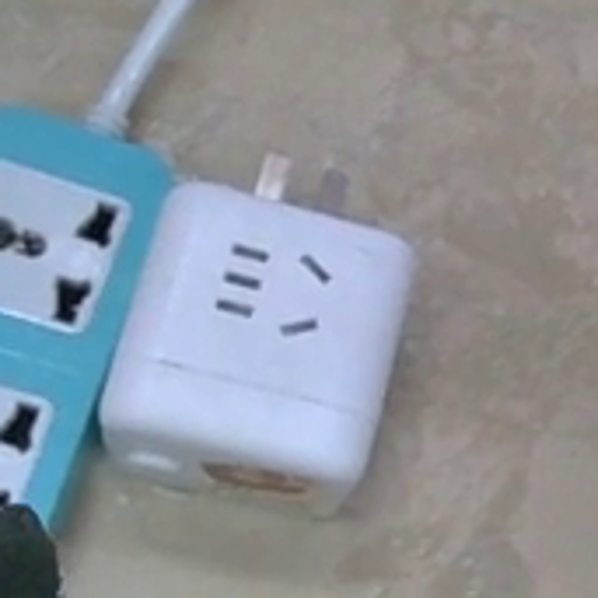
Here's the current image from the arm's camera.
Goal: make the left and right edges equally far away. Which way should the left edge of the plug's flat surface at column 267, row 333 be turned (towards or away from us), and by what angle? turn it away from us by 4°
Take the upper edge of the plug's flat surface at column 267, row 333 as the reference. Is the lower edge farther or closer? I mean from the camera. closer
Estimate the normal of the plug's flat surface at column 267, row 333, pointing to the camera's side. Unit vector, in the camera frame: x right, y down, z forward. (0.09, -0.26, -0.96)
